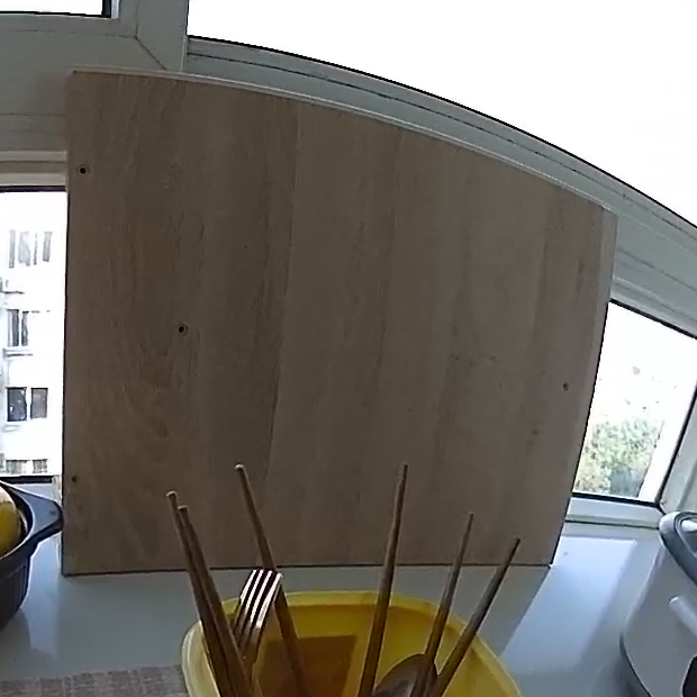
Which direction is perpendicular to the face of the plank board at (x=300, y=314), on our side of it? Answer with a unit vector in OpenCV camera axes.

[0.48, 0.14, -0.87]

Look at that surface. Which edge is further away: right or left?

The right edge.

